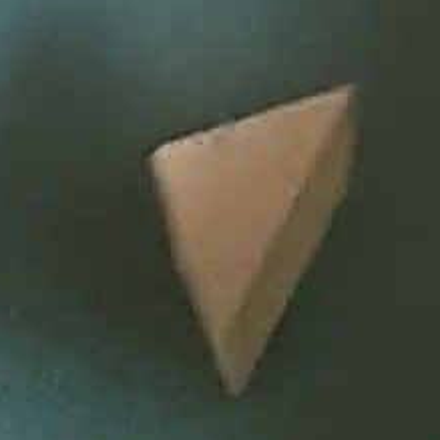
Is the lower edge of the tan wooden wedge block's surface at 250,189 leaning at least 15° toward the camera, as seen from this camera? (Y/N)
Y
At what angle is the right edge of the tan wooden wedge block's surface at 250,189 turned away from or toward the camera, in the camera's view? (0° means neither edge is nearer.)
Toward the camera by 2°.
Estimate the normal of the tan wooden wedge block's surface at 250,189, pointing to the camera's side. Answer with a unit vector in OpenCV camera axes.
(-0.06, -0.41, -0.91)
